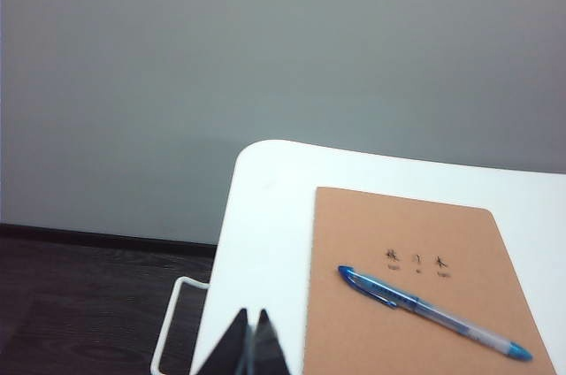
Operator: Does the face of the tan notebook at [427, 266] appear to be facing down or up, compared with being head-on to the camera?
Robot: Up.
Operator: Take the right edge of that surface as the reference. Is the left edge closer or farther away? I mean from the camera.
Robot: Closer.
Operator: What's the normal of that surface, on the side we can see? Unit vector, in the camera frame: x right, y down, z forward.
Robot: x=0.07, y=-0.75, z=-0.65
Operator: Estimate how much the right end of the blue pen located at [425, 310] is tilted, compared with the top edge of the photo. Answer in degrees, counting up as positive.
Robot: -24
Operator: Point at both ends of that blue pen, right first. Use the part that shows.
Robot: [532, 357] and [336, 271]
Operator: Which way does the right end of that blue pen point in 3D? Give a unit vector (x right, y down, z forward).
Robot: x=0.90, y=0.35, z=-0.27
